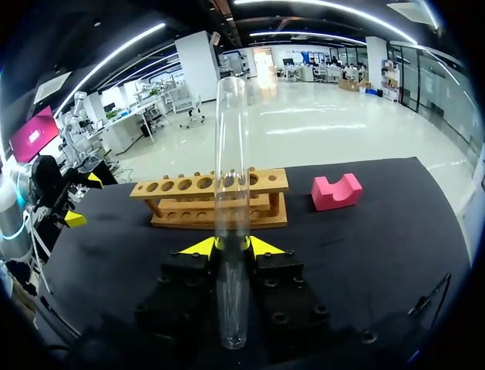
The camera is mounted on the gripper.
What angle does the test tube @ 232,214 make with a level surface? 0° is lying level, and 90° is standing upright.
41 deg

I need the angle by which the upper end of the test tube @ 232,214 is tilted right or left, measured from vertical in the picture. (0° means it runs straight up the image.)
left by 1 deg

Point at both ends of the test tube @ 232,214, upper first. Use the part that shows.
231,77 and 235,348

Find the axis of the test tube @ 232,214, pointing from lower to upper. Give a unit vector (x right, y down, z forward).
(-0.02, -0.99, 0.12)

